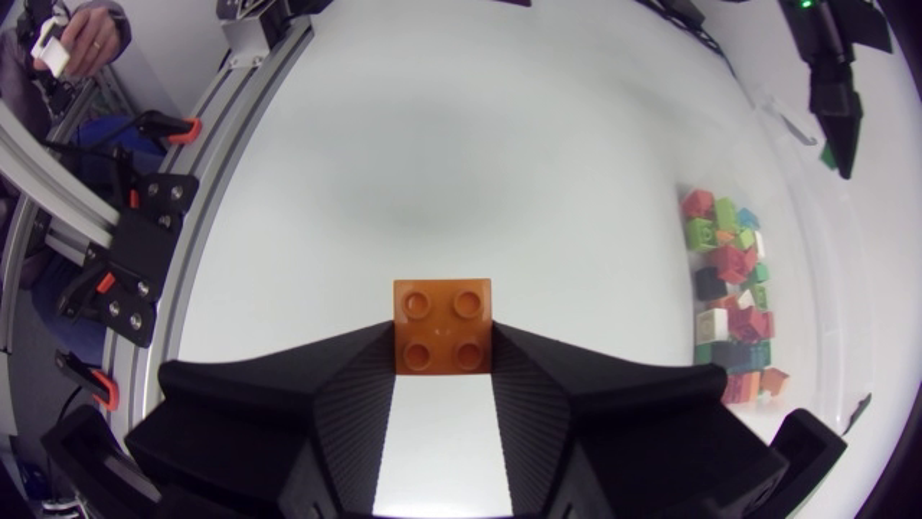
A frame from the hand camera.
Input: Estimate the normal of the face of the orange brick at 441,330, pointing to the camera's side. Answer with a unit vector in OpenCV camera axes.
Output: (0.04, -0.13, -0.99)
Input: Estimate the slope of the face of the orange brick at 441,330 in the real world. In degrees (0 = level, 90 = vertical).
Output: 13 deg.
